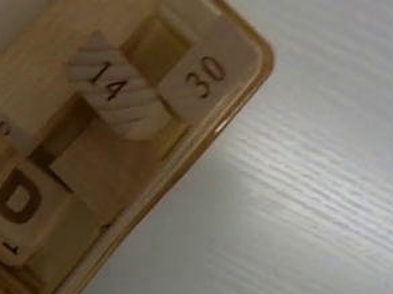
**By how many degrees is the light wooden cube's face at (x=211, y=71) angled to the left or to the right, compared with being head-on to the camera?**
0°

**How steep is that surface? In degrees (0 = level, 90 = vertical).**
5°

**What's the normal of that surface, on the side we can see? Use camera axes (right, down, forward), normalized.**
x=-0.02, y=-0.05, z=-1.00

